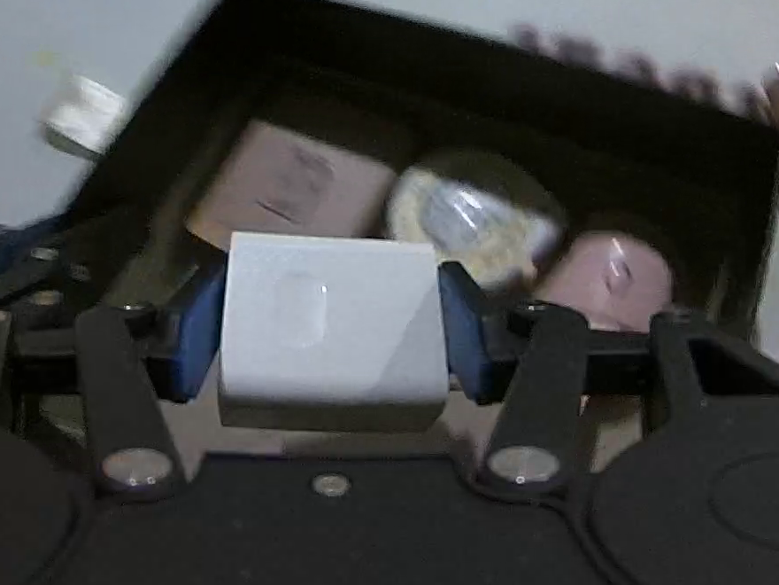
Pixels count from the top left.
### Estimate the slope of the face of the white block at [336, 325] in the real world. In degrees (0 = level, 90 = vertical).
21 degrees

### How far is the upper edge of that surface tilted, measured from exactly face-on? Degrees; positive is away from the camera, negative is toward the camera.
26

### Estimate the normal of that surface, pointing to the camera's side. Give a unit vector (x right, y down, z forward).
x=0.13, y=-0.48, z=-0.87

